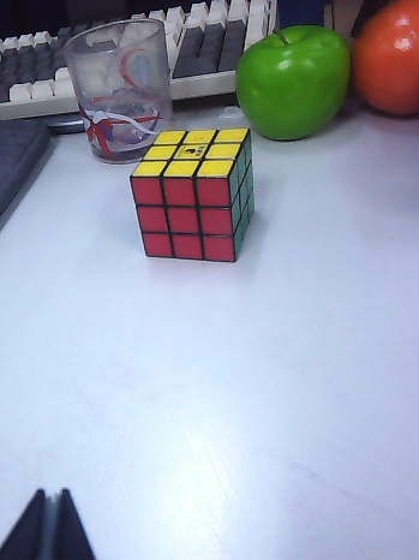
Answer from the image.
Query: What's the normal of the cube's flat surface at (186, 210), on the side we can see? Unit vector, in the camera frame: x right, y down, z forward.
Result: x=-0.25, y=0.63, z=-0.73
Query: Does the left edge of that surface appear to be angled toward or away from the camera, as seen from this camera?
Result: Away.
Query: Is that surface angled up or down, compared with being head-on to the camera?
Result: Down.
